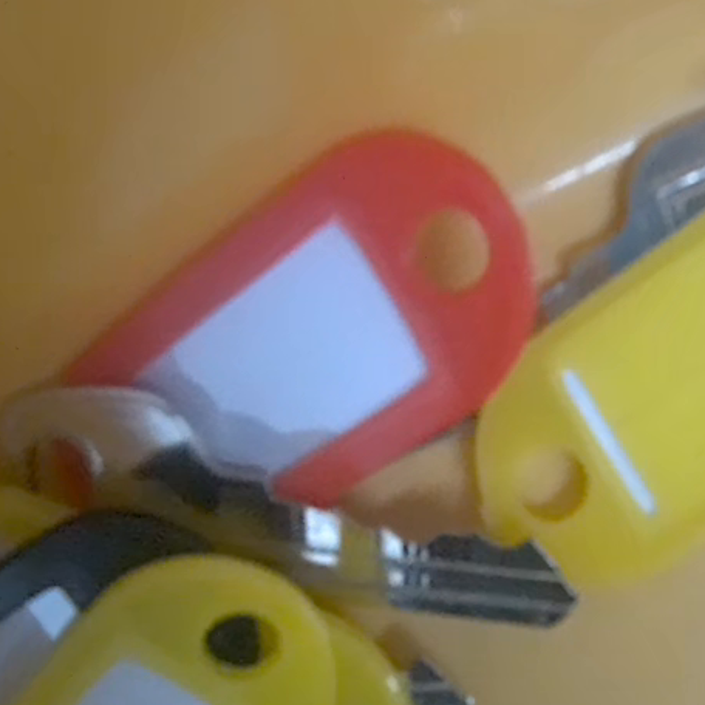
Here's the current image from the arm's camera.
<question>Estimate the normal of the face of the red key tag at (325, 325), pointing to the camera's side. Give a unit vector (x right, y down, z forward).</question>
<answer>(-0.16, 0.00, -0.99)</answer>
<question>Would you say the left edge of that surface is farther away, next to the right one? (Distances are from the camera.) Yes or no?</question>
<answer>yes</answer>
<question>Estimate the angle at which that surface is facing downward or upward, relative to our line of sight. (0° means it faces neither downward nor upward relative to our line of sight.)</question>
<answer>1 deg upward</answer>
